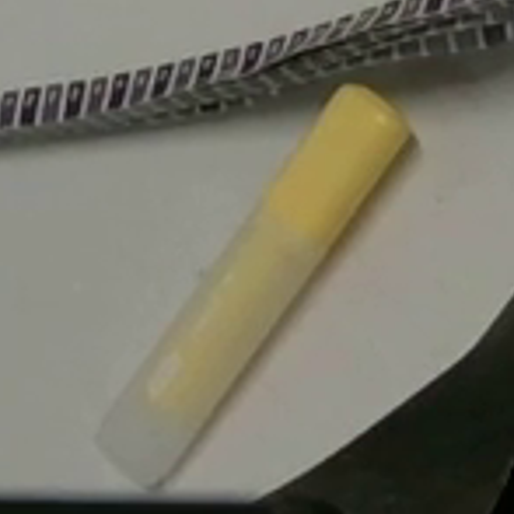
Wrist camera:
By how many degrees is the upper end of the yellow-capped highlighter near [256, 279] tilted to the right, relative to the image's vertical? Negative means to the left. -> 36
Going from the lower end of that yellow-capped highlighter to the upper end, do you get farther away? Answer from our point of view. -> Nope
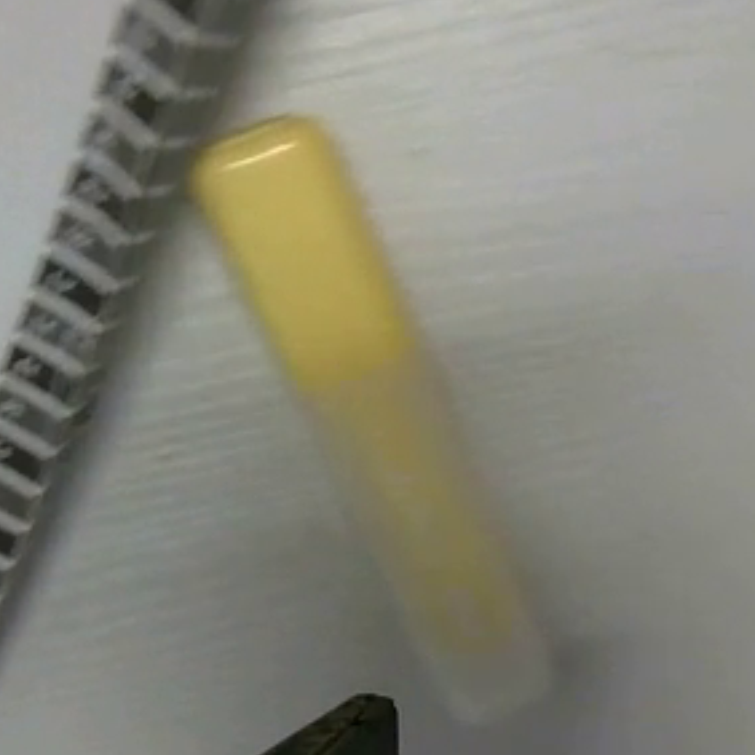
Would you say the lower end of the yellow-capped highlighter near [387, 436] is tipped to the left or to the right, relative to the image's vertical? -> To the right
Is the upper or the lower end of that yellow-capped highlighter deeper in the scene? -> The lower end
